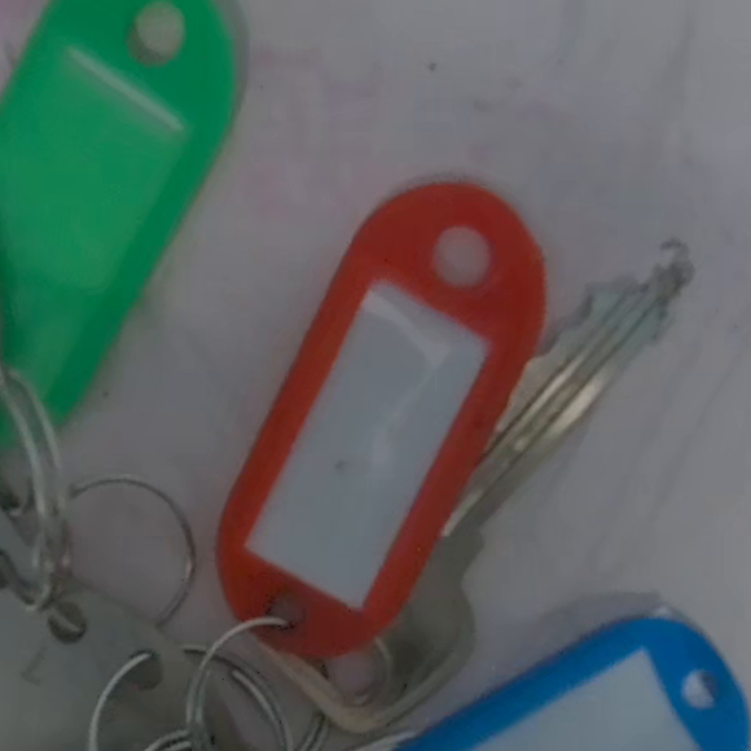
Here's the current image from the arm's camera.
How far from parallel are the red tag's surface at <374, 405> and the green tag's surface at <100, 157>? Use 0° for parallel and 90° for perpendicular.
1 deg
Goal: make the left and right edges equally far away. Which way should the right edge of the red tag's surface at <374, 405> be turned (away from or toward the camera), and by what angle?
turn it toward the camera by 7 deg
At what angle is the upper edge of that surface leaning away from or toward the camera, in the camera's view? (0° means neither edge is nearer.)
away from the camera by 6 deg
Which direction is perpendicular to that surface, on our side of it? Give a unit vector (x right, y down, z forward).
(0.12, -0.13, -0.98)
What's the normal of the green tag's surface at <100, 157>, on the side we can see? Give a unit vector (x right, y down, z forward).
(0.11, -0.15, -0.98)
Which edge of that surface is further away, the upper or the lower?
the upper edge
